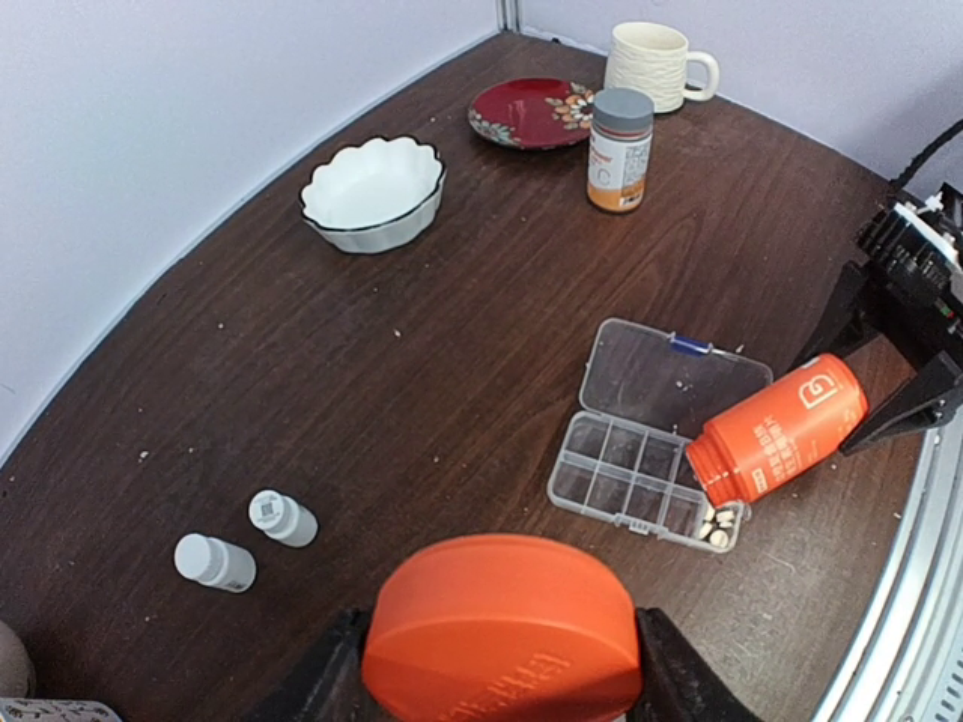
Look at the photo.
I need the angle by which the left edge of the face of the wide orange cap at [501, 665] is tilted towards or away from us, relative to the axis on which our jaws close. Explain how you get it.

Normal (right, down, forward): [-0.08, 0.30, -0.95]
Line between the fingertips: [1.00, 0.00, -0.04]
Result: 2° away

